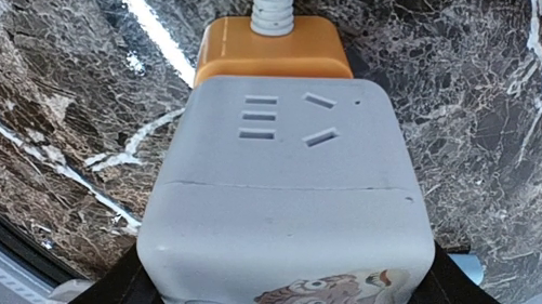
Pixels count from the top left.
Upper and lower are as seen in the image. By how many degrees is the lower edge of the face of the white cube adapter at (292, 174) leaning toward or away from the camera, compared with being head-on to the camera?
Toward the camera by 41 degrees
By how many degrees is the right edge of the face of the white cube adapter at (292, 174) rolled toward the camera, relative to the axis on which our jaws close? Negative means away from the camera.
-1
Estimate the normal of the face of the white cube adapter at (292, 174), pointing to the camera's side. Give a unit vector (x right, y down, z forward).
[-0.01, -0.70, -0.72]
